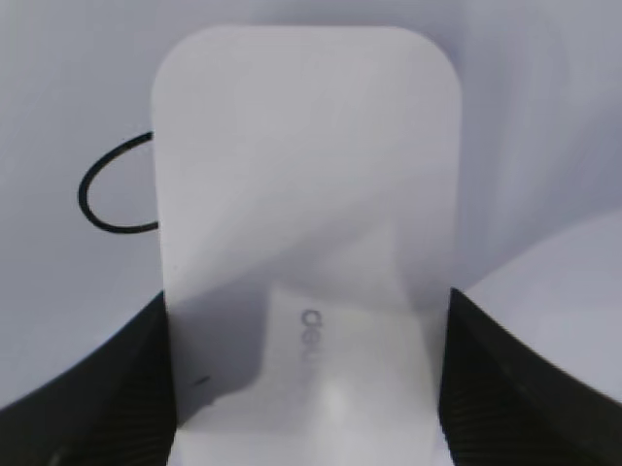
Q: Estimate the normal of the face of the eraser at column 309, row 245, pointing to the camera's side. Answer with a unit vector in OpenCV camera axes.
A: (0.03, 0.27, -0.96)
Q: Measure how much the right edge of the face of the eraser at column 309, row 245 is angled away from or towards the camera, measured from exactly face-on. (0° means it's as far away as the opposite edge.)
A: 2° away
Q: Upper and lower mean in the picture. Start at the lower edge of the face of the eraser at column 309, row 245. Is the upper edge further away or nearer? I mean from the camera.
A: Nearer
